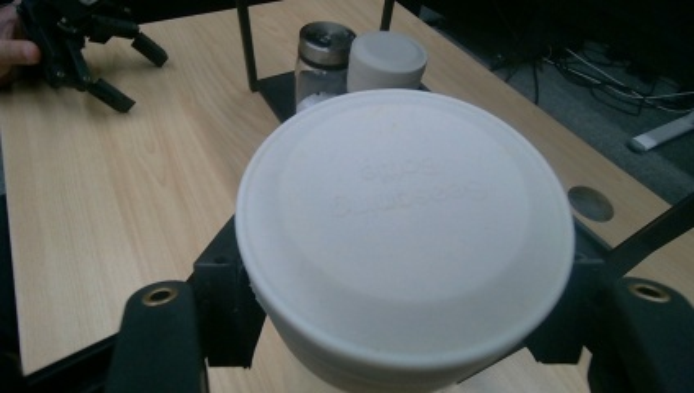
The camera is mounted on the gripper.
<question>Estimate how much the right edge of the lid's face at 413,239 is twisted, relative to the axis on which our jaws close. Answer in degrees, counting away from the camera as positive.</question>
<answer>0</answer>
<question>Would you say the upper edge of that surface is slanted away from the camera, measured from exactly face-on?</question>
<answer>Yep</answer>
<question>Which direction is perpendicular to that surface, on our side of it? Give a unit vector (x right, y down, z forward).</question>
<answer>x=0.01, y=-0.57, z=-0.82</answer>
